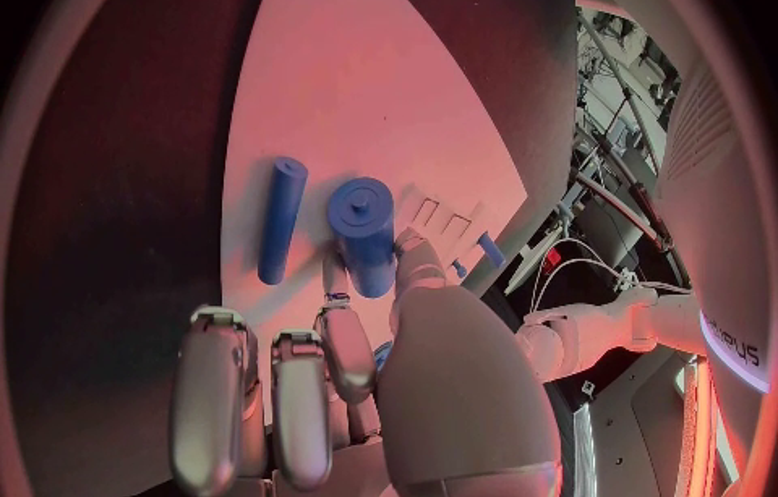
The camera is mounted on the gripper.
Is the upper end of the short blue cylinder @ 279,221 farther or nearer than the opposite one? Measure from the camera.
nearer
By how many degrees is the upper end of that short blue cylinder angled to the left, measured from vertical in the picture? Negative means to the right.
-12
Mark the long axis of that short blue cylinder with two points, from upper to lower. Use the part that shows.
294,160 and 267,284
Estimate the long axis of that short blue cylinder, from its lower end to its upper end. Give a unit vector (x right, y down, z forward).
x=0.51, y=-0.73, z=-0.46
